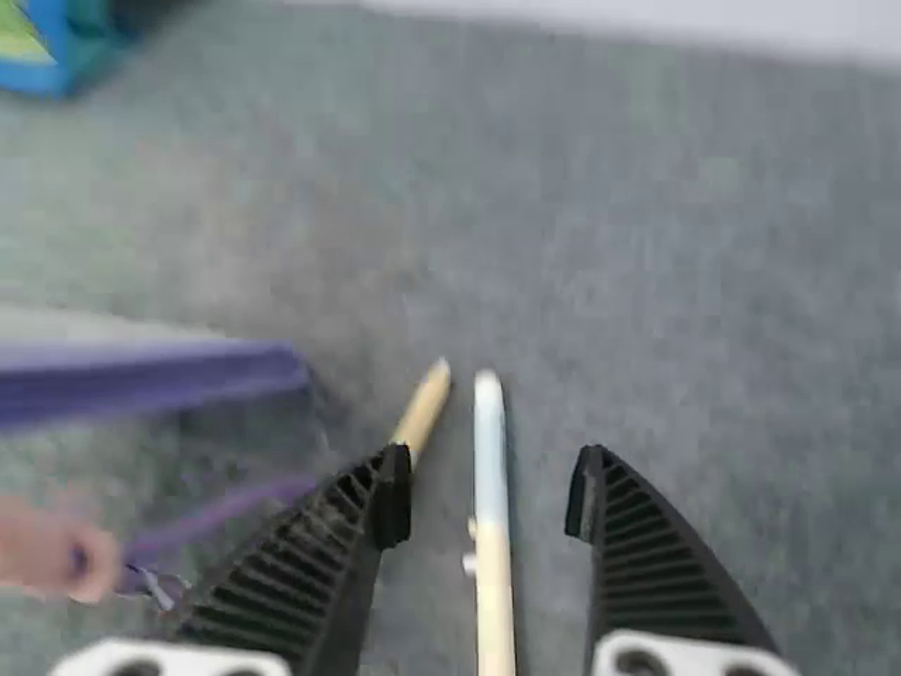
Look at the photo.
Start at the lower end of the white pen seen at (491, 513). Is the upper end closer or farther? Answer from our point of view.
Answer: farther
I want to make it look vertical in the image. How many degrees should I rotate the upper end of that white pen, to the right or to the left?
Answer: turn it right by 1 degree
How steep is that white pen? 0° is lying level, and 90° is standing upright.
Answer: 2 degrees
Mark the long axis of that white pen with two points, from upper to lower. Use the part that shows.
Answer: (488, 370) and (494, 675)
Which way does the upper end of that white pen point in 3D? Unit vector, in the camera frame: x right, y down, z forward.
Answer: x=0.01, y=-0.84, z=0.54
